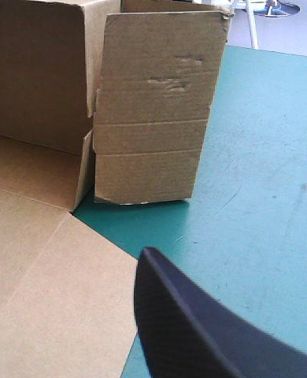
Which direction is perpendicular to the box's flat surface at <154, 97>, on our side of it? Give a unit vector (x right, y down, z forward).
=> [0.29, 0.62, -0.73]
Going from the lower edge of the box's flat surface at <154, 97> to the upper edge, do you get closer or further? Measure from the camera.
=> closer
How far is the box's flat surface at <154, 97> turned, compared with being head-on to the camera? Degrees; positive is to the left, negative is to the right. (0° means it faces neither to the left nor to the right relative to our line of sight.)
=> -20
